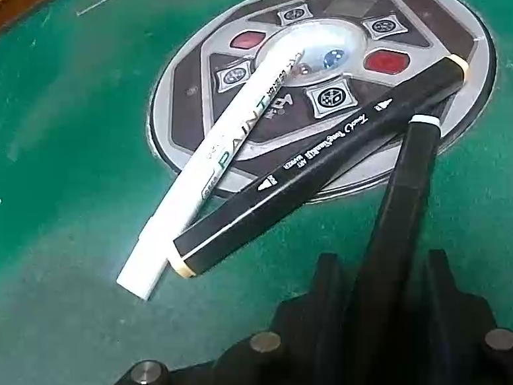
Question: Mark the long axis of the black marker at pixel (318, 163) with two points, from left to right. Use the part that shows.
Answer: (174, 267) and (466, 62)

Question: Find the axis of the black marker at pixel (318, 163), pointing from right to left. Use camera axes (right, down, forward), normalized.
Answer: (-0.82, 0.57, -0.06)

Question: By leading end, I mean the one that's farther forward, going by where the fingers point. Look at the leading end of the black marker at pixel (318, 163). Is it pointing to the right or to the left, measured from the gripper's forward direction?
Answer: To the right

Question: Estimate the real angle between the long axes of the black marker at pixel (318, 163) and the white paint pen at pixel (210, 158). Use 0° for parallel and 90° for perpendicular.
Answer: 30 degrees

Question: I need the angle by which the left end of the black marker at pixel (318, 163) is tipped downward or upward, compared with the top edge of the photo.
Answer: 35 degrees downward

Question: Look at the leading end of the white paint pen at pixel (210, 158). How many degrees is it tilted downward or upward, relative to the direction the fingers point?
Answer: 38 degrees upward

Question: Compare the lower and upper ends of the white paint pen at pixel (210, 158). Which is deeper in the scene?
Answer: The upper end

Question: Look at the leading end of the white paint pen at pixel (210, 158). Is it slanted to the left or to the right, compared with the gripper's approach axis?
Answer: To the right

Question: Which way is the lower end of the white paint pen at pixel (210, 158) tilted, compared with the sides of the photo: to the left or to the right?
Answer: To the left

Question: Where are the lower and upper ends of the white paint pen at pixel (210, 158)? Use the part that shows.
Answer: (130, 292) and (302, 32)

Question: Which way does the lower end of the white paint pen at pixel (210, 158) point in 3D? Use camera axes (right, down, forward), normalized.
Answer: (-0.47, 0.80, -0.37)

